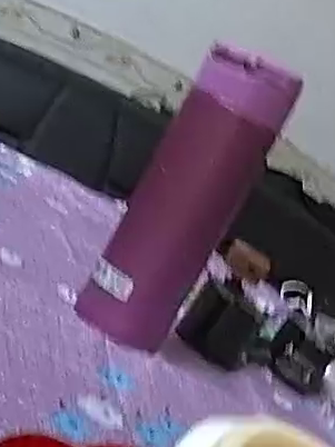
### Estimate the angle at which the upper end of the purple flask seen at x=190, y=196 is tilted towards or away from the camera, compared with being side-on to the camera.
0°

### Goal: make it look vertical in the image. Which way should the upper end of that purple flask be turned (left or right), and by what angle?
turn it 28° left

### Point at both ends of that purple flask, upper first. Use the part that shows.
x=261, y=54 and x=112, y=339

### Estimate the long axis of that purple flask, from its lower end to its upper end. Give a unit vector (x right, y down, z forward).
(0.48, -0.87, -0.05)

